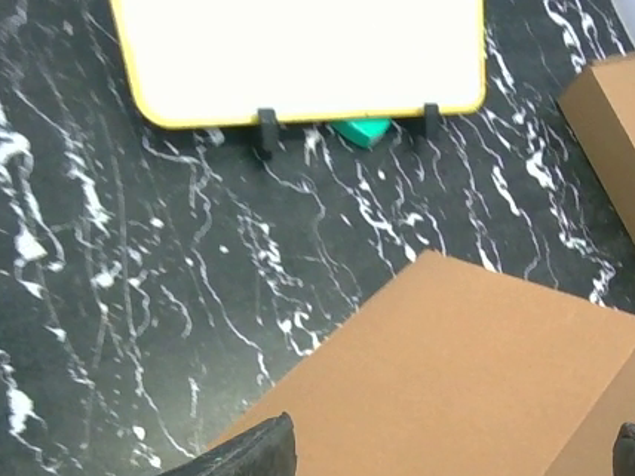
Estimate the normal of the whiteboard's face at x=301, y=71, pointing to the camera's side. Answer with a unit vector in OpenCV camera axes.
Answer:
[0.34, 0.10, -0.93]
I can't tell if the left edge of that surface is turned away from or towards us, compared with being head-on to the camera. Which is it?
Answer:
Towards us.
